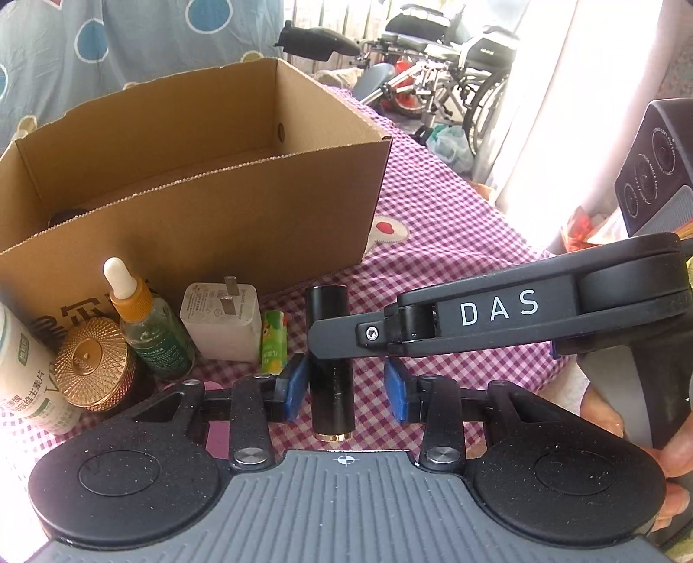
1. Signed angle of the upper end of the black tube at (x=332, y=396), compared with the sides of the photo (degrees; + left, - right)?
4
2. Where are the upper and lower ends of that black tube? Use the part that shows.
(x=330, y=351) and (x=335, y=441)
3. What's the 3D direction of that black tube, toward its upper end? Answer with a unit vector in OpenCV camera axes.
x=-0.06, y=-0.99, z=0.14
